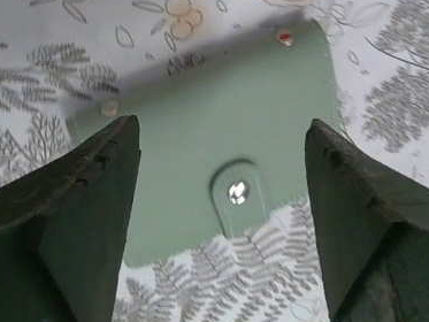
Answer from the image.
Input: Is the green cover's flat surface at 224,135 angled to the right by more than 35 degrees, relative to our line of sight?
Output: no
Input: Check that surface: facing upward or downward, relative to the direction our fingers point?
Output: up
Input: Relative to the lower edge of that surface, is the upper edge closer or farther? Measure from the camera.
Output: closer
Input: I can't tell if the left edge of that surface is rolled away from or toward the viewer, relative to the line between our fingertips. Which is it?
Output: toward
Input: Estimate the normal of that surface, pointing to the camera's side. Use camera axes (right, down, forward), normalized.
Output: (0.31, 0.49, -0.81)
